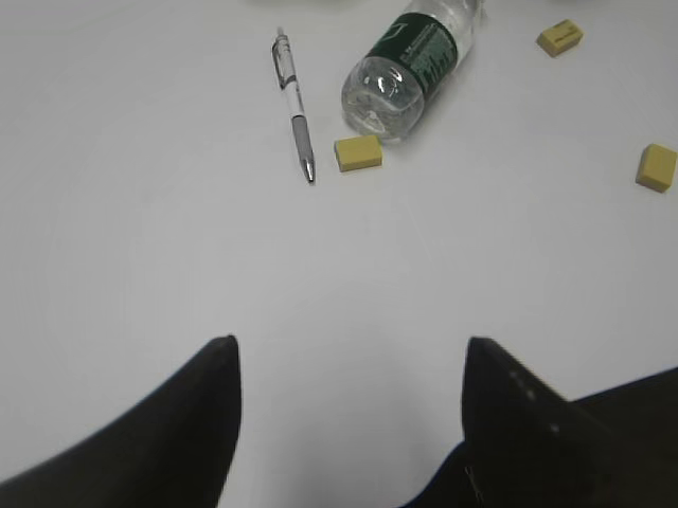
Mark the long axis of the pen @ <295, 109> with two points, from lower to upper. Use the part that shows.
<313, 183> and <276, 28>
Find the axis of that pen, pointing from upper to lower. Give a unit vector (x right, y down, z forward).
[0.22, 0.89, -0.39]
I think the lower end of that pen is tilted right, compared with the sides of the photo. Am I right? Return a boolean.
true
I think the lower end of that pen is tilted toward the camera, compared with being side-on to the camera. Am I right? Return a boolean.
true
